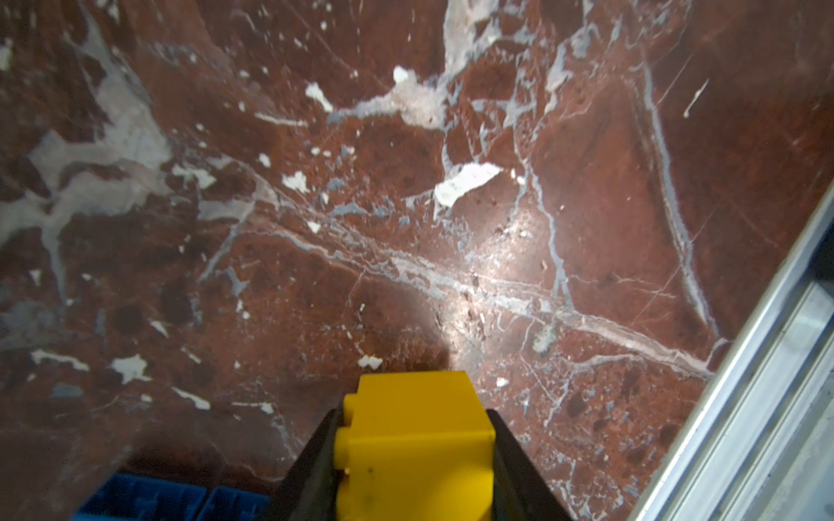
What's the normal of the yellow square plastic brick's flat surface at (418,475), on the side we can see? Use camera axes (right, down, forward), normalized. x=0.10, y=0.06, z=-0.99
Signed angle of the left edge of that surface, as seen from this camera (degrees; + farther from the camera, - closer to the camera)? -7
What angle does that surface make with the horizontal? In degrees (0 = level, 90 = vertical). 5 degrees.
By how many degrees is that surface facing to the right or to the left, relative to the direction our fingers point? To the right by 5 degrees.
